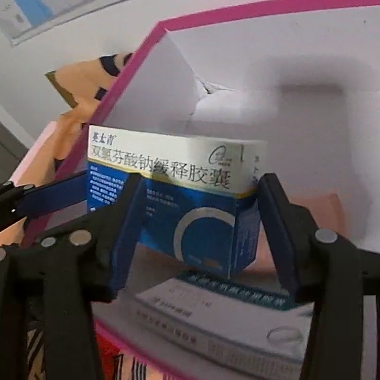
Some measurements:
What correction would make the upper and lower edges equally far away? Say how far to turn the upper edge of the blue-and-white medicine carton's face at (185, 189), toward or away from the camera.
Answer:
turn it 7 degrees away from the camera
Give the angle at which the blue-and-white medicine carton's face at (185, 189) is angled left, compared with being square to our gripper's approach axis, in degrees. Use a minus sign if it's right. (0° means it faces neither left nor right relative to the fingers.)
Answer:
37
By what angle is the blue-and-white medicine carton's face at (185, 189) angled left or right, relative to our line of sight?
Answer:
37 degrees left
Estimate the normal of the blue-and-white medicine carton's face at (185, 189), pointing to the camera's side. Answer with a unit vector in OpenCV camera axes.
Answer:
[-0.59, 0.10, -0.80]
